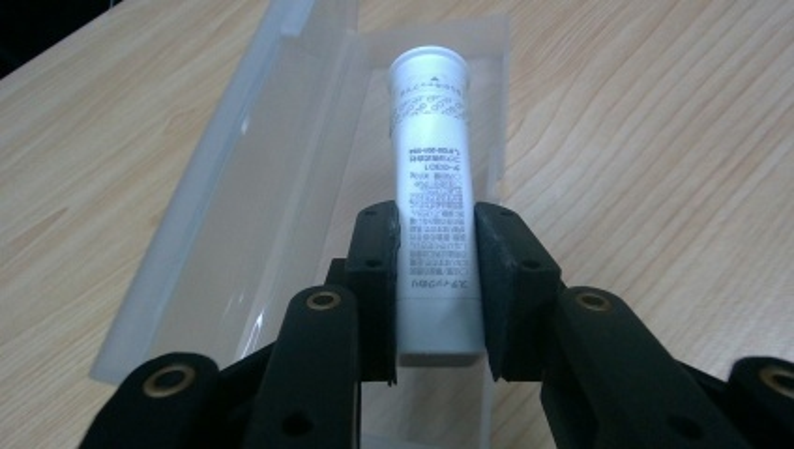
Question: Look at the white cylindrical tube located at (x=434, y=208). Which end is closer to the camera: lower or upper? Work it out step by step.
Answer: Ends: lower (x=442, y=365); upper (x=426, y=46)
Axis, upper to lower (right, down, forward): (0.01, 0.93, -0.36)
Result: lower

